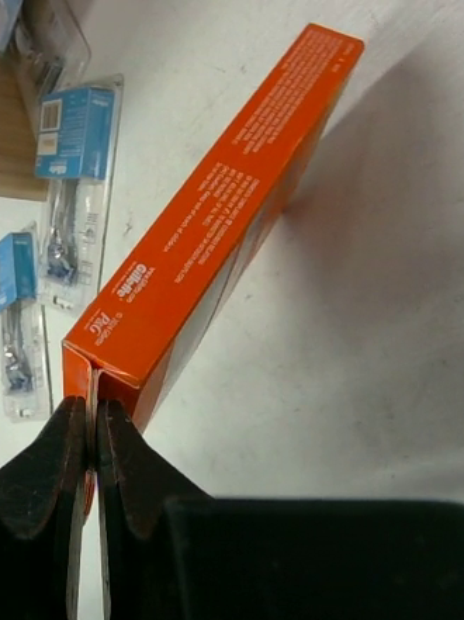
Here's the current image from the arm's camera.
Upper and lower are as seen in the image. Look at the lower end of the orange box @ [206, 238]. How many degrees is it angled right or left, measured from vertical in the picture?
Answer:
left by 34°
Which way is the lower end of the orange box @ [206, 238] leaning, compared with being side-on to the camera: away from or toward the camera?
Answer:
toward
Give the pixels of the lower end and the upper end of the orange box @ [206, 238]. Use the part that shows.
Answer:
[90, 410] and [344, 31]
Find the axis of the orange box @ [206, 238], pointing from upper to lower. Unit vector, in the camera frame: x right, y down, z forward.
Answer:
[-0.41, 0.71, -0.57]
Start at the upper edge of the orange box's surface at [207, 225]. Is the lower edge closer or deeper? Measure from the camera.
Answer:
closer
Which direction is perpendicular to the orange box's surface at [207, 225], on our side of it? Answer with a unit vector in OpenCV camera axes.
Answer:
[0.22, -0.53, -0.82]
